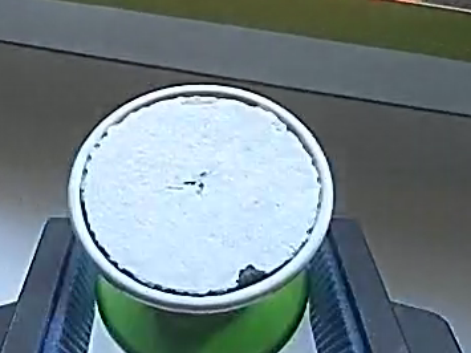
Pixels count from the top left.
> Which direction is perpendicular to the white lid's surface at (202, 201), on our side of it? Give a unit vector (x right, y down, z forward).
x=0.03, y=-0.42, z=-0.91
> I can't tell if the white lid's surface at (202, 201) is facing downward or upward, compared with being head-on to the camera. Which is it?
up
